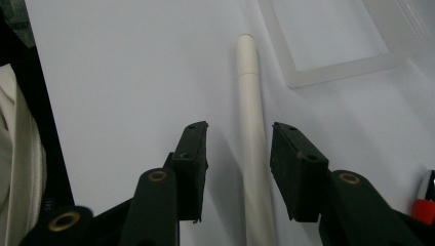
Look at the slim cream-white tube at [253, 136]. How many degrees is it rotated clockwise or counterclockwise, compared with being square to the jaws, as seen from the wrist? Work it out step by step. Ends: upper [246, 34]; lower [260, 245]
Axis, lower to upper (right, down, forward): x=-0.01, y=-0.95, z=0.31
Fingers: x=-0.01, y=-0.31, z=0.95
Result: 1° CCW.
